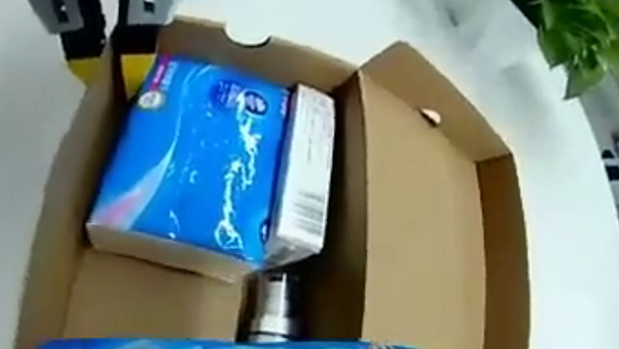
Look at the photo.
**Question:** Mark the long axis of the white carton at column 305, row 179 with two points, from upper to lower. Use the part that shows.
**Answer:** column 315, row 87 and column 291, row 272

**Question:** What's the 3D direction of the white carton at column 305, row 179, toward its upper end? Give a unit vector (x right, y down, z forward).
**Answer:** (0.12, -0.84, 0.52)

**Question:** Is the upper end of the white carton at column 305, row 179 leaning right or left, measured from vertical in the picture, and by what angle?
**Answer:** Right by 7°.

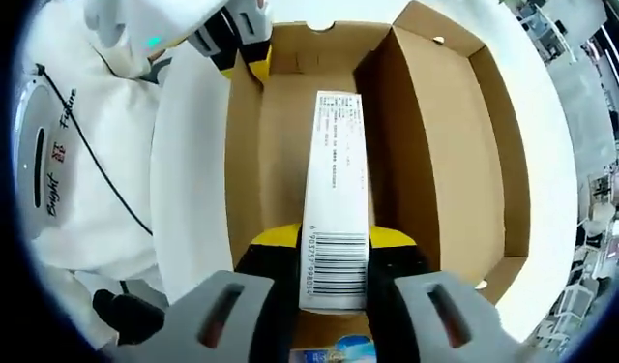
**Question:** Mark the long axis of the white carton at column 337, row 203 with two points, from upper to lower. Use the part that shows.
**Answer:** column 337, row 91 and column 334, row 313

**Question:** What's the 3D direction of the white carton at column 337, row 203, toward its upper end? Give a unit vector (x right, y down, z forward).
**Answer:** (0.06, -0.95, 0.30)

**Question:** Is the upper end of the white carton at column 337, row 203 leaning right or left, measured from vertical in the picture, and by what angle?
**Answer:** Right by 1°.

